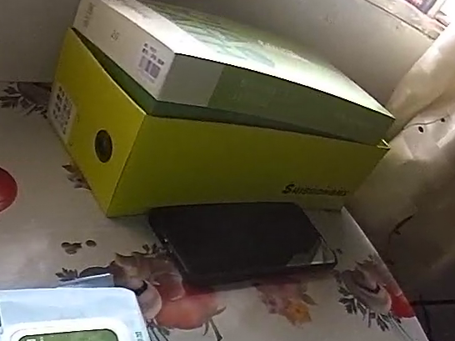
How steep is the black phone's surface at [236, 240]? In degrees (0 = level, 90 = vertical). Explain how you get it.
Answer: Normal (right, down, forward): (0.42, -0.74, -0.52)
Up: (0.42, -0.74, -0.52)
Result: 1 deg
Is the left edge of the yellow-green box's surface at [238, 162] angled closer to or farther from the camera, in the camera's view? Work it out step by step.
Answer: Normal (right, down, forward): (0.46, 0.67, -0.57)
Result: closer to the camera
